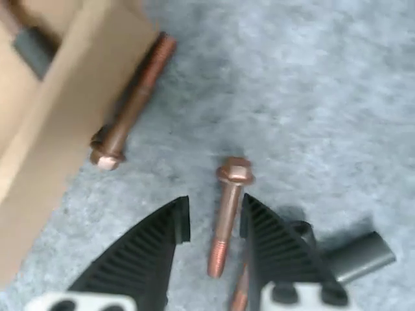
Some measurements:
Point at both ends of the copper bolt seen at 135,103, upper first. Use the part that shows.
171,37 and 99,168
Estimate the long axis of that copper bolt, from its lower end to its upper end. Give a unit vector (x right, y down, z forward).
x=0.52, y=-0.84, z=-0.16
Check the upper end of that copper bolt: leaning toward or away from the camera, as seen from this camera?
toward the camera
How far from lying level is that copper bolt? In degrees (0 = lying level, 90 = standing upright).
5 degrees
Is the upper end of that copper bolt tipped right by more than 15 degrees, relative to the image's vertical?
yes
